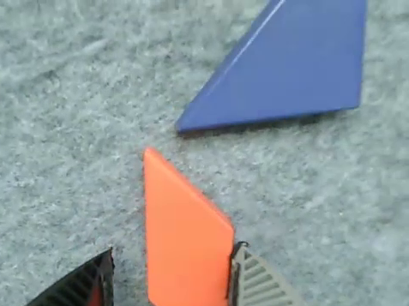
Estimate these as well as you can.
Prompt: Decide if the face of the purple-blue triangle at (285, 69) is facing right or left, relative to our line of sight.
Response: Right

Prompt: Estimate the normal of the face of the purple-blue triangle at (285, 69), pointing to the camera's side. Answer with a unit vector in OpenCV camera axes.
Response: [0.13, 0.25, -0.96]

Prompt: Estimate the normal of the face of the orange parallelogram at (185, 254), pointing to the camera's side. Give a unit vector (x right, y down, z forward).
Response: [0.10, 0.25, -0.96]

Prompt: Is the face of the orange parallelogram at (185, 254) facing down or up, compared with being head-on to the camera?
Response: Down

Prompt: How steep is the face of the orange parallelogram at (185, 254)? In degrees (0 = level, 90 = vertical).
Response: 2°

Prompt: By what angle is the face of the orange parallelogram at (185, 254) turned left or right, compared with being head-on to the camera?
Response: 3° right

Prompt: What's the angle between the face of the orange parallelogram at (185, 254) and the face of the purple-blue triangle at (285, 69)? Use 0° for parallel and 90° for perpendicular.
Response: 2°

